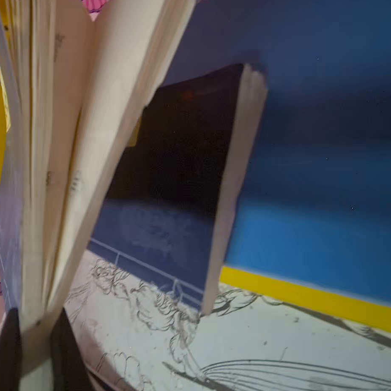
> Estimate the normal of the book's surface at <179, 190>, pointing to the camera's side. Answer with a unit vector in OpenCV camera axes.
x=-0.60, y=-0.23, z=-0.77
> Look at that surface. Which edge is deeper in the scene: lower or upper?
the upper edge
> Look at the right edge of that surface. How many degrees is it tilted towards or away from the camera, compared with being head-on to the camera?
towards the camera by 40°
